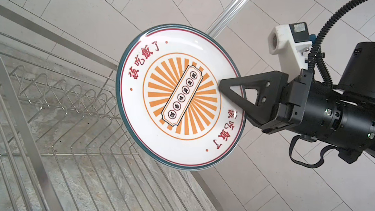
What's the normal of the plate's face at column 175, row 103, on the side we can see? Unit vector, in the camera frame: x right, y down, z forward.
(0.42, -0.29, -0.86)
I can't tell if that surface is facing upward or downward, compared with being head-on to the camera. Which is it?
upward
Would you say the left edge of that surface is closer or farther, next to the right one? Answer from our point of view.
closer
